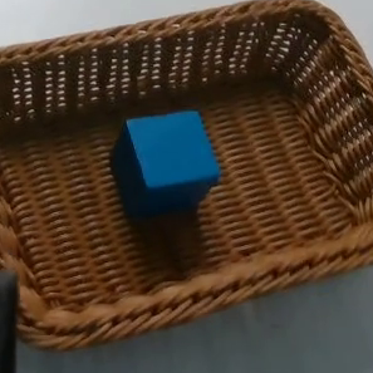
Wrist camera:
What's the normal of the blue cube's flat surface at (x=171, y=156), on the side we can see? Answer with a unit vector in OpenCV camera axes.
[0.31, -0.42, -0.85]
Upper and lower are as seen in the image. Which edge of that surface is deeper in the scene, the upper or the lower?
upper
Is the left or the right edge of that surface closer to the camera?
left
